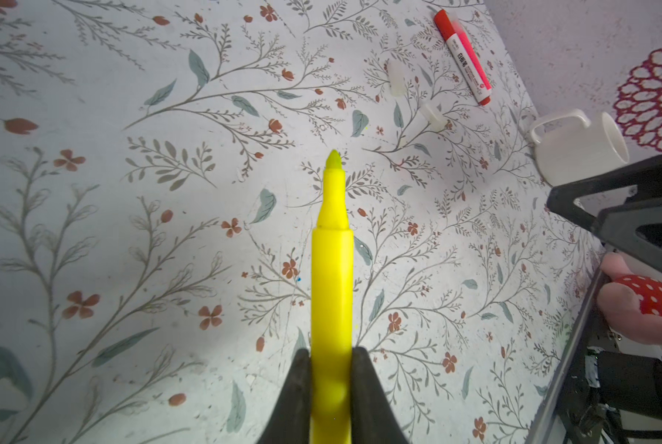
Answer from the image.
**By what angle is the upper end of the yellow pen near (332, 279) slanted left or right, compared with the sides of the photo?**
0°

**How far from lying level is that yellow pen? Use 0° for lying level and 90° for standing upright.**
10°

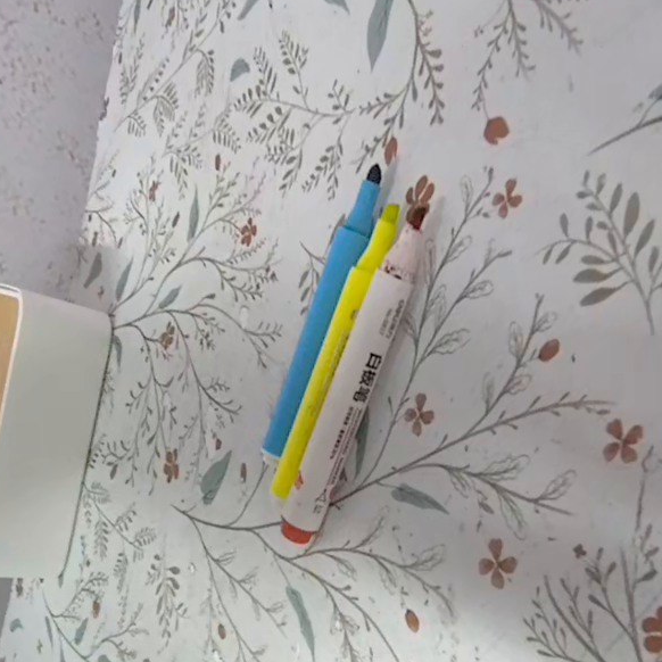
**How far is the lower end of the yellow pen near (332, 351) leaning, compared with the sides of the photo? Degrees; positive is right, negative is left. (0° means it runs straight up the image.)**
-22

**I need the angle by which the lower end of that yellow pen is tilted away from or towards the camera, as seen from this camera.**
away from the camera by 7°

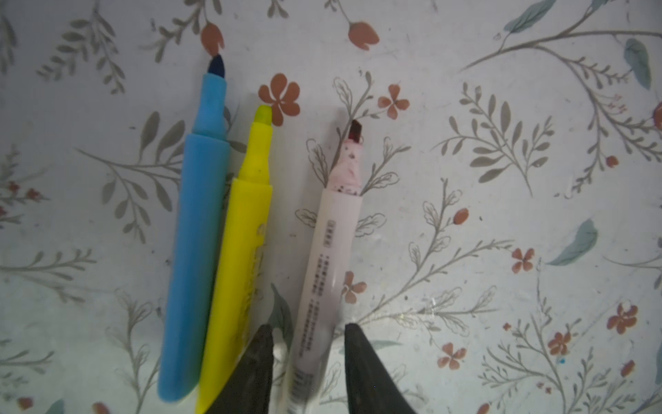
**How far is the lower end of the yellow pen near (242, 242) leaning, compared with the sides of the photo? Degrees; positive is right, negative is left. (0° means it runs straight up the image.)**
-10

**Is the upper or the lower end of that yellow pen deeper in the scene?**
the lower end

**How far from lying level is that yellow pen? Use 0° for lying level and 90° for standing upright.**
2°

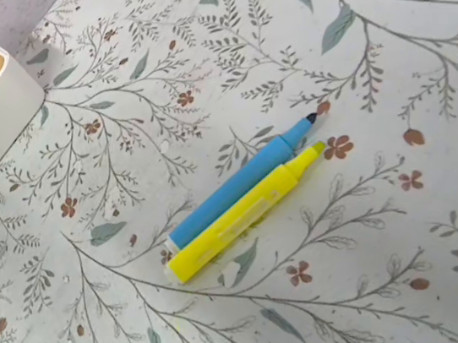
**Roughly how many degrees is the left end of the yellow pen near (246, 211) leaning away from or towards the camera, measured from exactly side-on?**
towards the camera by 2°

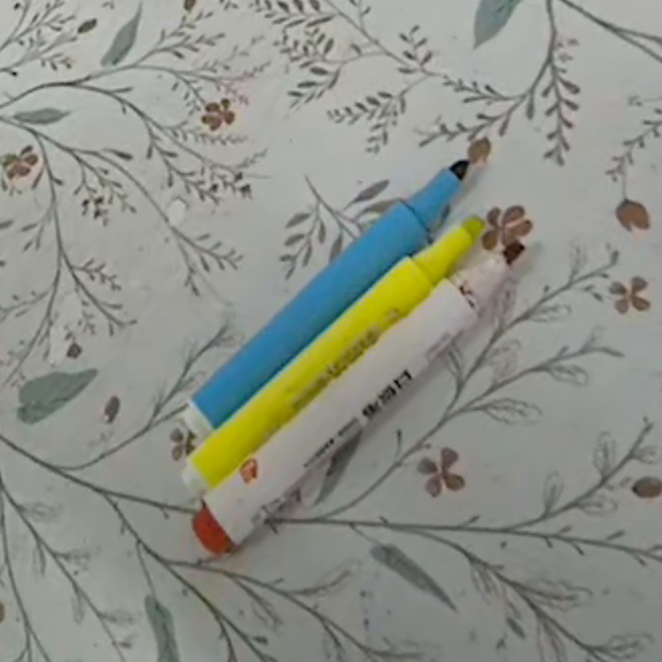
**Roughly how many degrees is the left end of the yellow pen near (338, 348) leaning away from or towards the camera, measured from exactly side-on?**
towards the camera by 6°

